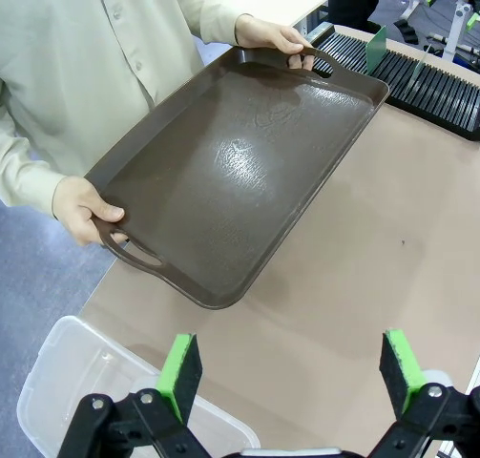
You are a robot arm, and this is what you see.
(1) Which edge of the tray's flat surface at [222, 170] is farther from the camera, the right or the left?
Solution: Left.
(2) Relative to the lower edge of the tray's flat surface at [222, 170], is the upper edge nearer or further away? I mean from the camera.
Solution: Further away.
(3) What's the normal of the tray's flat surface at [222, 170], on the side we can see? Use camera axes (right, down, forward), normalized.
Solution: x=-0.22, y=-0.47, z=-0.85
